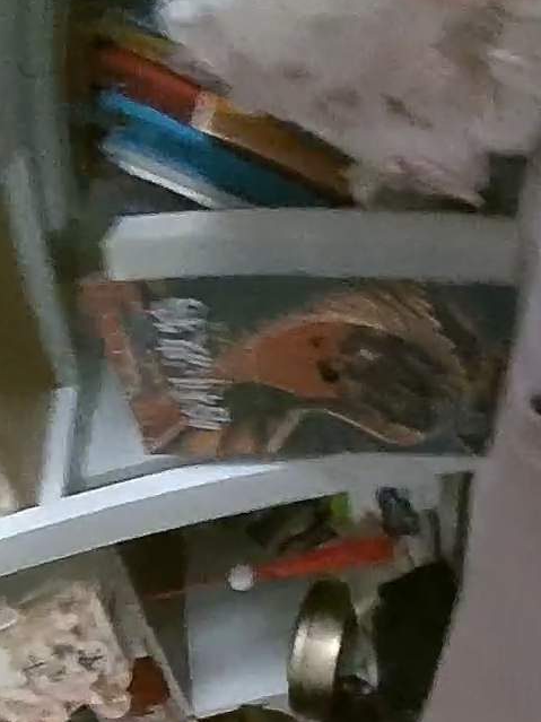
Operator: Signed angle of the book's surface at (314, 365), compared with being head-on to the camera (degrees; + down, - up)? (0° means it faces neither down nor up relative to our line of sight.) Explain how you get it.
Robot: Normal (right, down, forward): (-0.15, 0.78, -0.61)
Result: 52
